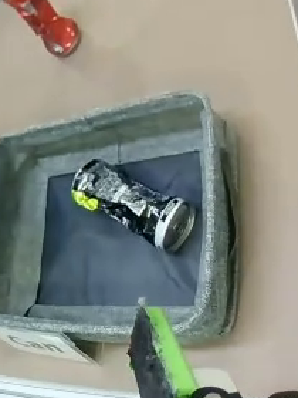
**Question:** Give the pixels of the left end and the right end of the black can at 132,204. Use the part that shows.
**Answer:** 75,174 and 189,235

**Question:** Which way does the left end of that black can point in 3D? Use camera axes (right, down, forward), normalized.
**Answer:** [-0.73, -0.37, 0.57]

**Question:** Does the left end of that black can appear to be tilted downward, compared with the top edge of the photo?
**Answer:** No

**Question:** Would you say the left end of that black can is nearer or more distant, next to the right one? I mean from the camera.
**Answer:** More distant

